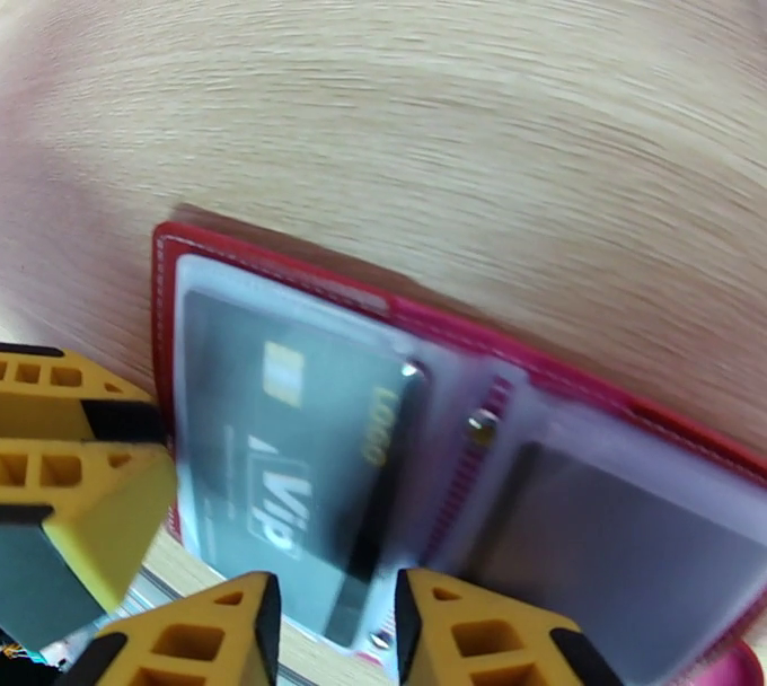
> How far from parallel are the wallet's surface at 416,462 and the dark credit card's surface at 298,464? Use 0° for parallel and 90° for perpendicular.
1°
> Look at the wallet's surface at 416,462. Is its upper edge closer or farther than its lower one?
Closer
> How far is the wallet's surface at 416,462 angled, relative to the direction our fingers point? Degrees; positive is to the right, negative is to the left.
-29
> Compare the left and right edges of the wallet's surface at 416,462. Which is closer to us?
The right edge
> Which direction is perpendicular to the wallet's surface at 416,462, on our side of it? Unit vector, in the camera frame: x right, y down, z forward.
x=-0.40, y=0.28, z=-0.87
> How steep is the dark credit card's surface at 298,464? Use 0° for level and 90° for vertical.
1°
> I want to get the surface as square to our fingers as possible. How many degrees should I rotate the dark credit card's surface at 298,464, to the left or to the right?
Turn it to the right by 30°
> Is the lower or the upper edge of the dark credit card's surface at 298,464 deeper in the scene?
The lower edge
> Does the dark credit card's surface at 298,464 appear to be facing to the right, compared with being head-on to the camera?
No
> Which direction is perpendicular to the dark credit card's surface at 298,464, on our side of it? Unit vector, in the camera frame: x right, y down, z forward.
x=-0.41, y=0.29, z=-0.87
